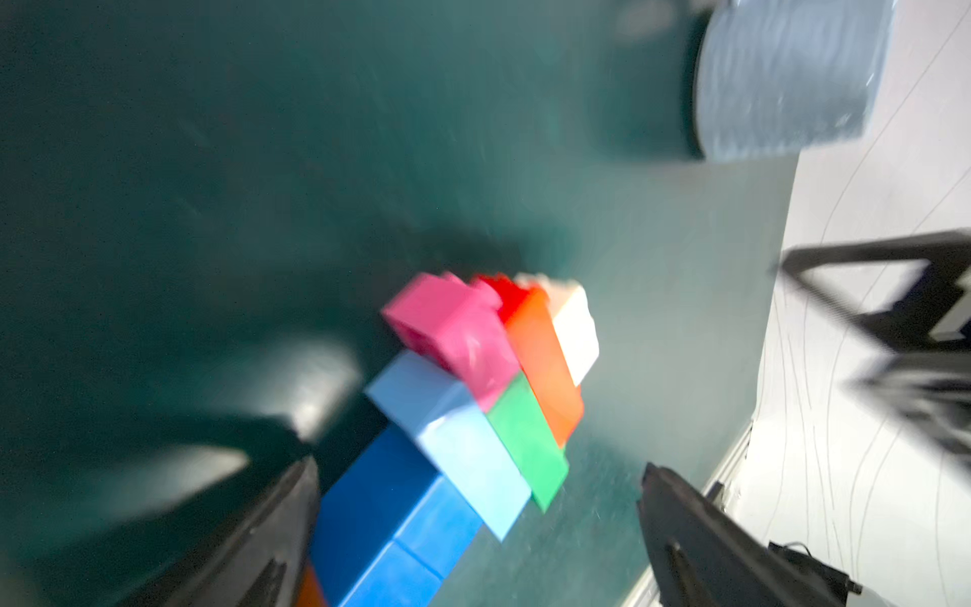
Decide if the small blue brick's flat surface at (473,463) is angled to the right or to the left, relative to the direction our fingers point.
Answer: To the right
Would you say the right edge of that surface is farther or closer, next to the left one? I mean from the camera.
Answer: Farther
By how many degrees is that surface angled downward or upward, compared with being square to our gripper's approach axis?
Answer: Upward by 17 deg
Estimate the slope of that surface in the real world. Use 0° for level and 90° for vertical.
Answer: 4 deg
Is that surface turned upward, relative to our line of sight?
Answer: Nope
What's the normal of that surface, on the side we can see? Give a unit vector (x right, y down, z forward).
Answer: (0.61, 0.16, -0.77)
